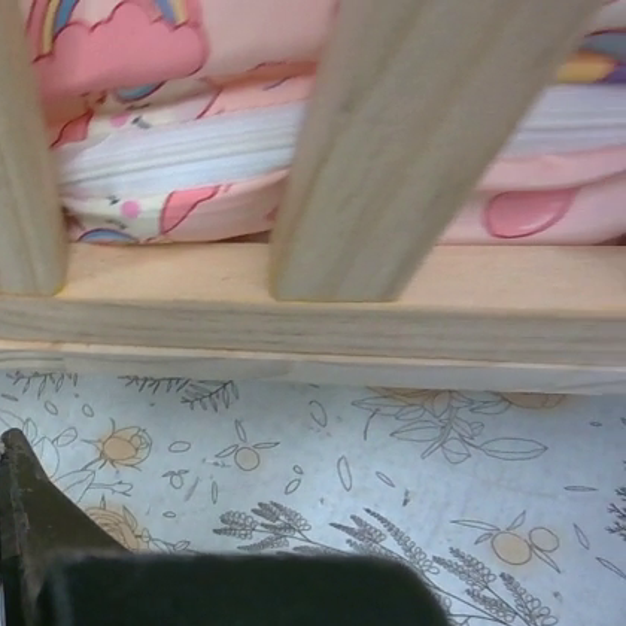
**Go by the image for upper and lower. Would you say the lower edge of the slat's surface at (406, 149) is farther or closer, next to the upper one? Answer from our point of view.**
Farther

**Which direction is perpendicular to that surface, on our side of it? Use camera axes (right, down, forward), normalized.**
(0.03, 0.87, -0.49)

